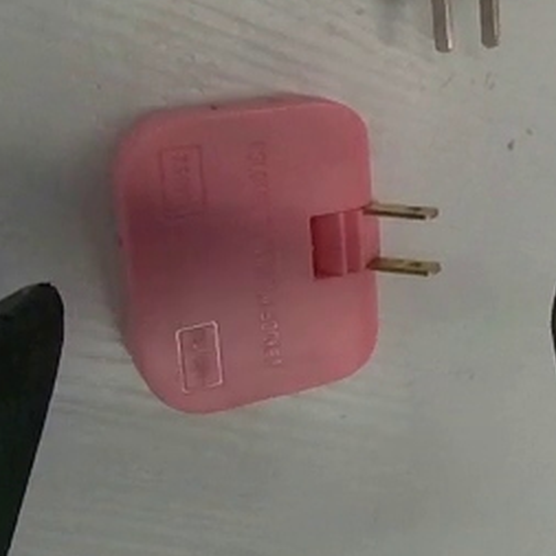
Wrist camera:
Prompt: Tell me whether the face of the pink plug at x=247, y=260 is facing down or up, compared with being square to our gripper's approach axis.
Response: Up.

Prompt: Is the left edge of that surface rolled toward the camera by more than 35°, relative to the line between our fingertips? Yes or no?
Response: No.

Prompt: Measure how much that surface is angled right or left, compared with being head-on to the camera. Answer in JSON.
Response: {"direction": "right", "degrees": 19}

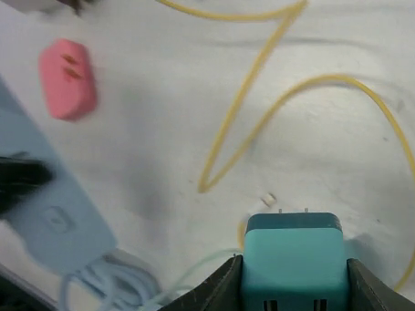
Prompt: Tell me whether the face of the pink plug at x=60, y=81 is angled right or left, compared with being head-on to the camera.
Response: Left.

